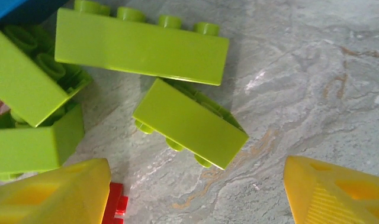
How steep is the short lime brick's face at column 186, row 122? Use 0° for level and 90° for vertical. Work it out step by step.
Normal (right, down, forward): (0.11, 0.32, -0.94)
Up: (0.09, 0.34, -0.93)
Result: 2°
